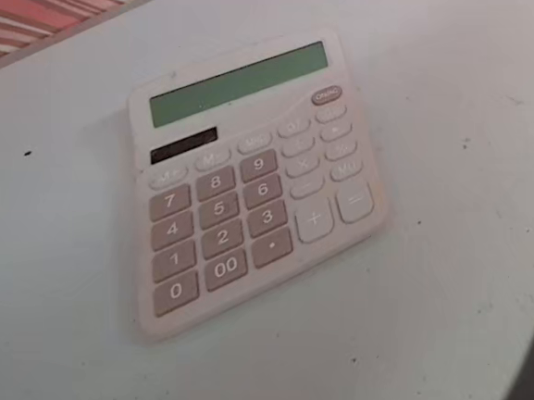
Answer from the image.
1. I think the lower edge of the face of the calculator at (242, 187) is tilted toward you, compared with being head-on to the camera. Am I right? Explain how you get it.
Normal (right, down, forward): [-0.22, -0.50, -0.84]
Result: yes
